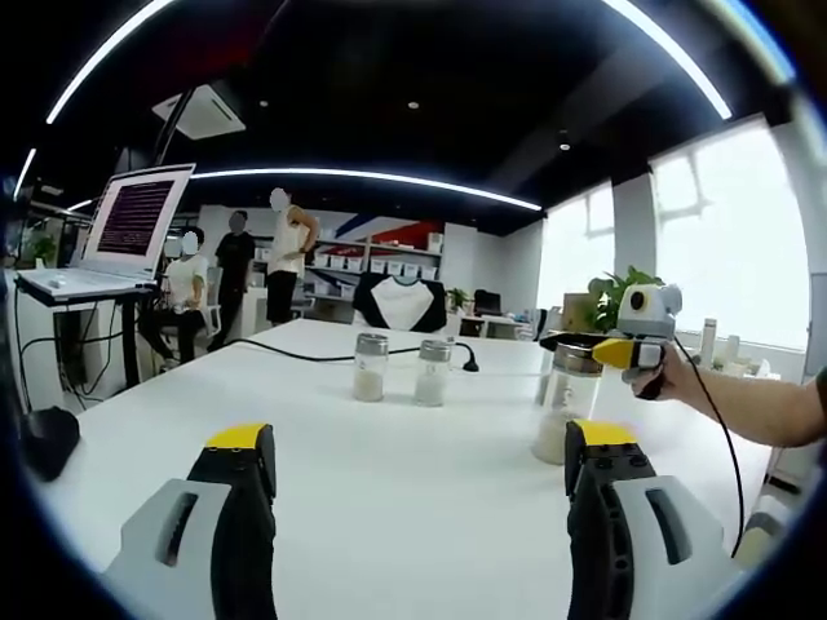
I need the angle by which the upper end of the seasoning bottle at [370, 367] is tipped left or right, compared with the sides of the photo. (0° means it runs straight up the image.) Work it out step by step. Ends: upper [372, 333]; lower [367, 401]
Result: 4° right.
